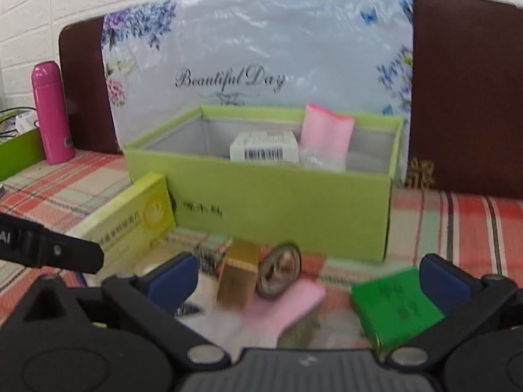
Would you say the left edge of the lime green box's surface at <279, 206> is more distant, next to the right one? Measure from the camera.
Yes
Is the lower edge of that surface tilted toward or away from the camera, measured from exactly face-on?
Away
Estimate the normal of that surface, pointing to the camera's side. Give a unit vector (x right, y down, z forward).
x=-0.40, y=0.52, z=-0.75
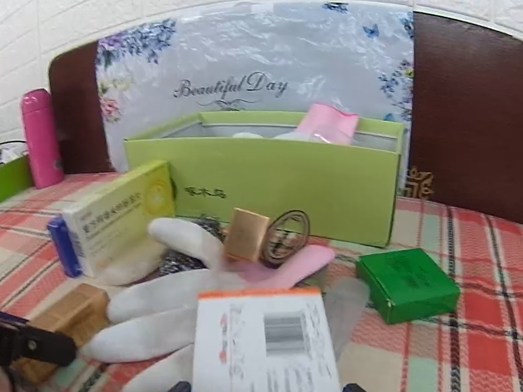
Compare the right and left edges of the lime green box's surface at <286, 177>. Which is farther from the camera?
Left
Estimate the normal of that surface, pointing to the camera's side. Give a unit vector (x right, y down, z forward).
x=-0.38, y=0.40, z=-0.84
